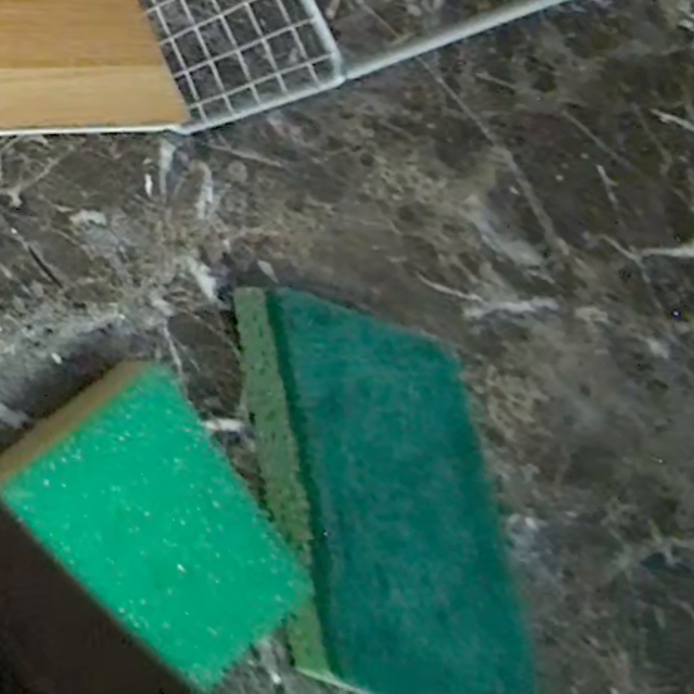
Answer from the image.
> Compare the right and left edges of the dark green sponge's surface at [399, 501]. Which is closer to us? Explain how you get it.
Normal (right, down, forward): [0.72, -0.20, -0.67]
Result: The left edge
